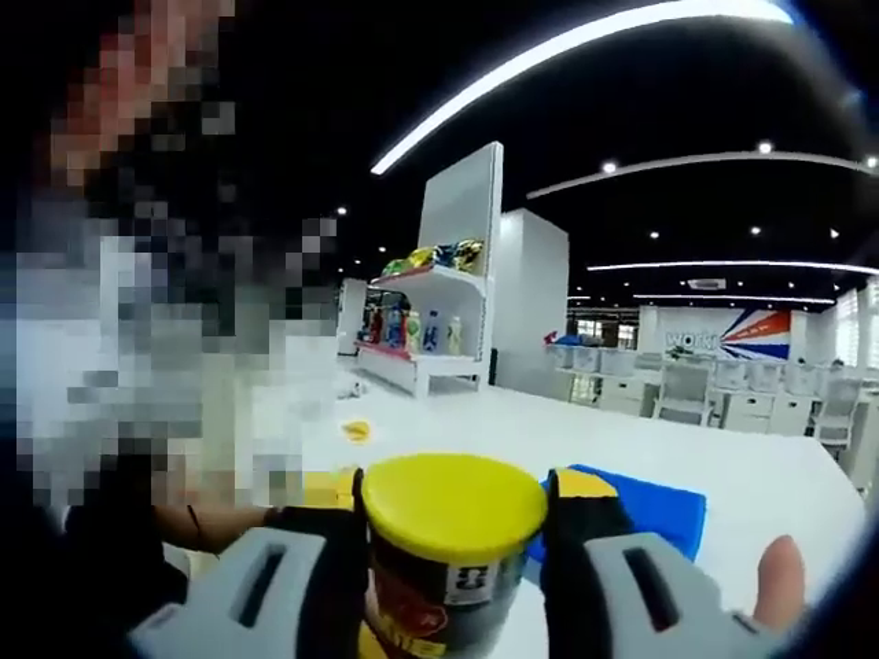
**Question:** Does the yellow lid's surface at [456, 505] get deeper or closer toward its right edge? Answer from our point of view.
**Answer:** Deeper

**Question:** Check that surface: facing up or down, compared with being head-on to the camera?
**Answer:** Up

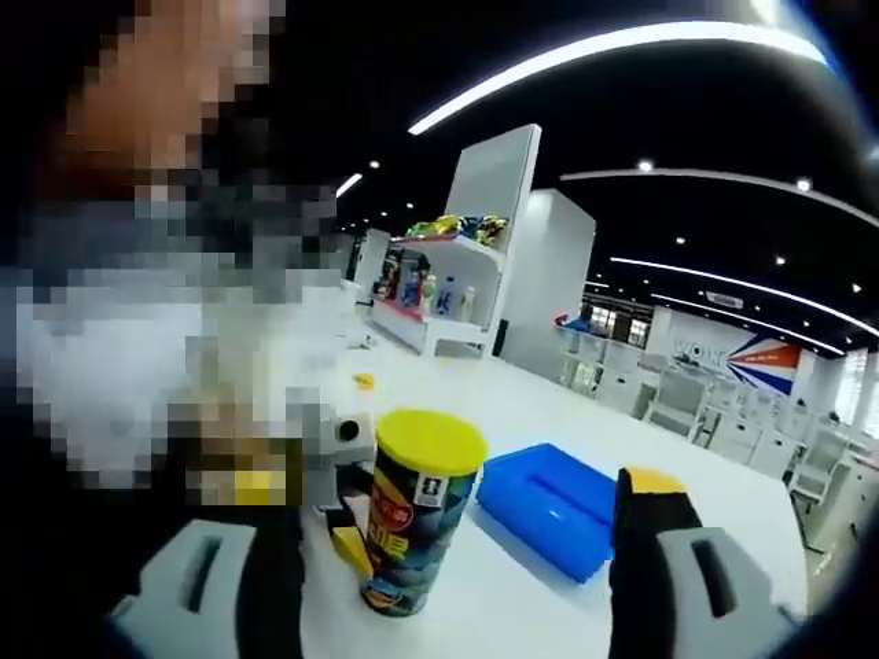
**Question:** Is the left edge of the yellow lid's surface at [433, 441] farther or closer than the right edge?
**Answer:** Closer

